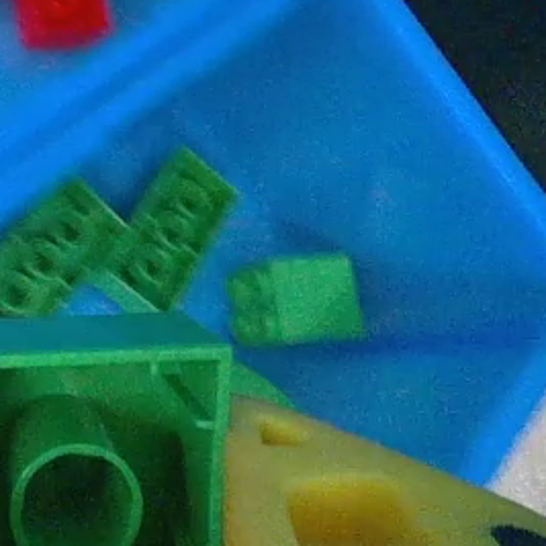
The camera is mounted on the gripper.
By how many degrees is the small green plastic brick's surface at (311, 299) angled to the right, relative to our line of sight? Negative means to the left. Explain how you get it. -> Normal (right, down, forward): (0.58, -0.15, -0.80)
Result: 38
